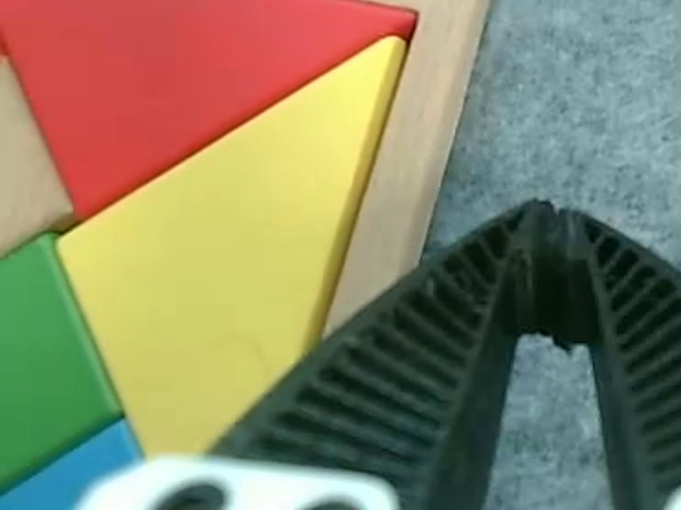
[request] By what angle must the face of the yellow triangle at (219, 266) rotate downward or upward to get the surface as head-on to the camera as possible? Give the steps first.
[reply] Normal (right, down, forward): (-0.36, -0.07, -0.93)
Result: Turn it 5° downward.
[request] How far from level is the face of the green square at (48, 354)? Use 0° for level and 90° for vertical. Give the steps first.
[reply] Normal (right, down, forward): (-0.33, -0.10, -0.94)
Up: (-0.38, -0.07, -0.92)
Result: 4°.
